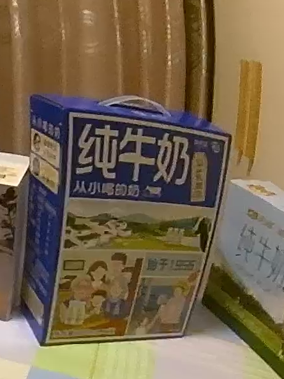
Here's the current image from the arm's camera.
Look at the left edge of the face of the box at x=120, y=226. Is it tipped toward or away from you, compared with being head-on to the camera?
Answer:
Toward
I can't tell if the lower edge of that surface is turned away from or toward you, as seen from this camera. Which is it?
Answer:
Away
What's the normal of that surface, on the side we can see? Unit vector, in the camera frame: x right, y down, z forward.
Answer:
(0.51, 0.32, -0.80)
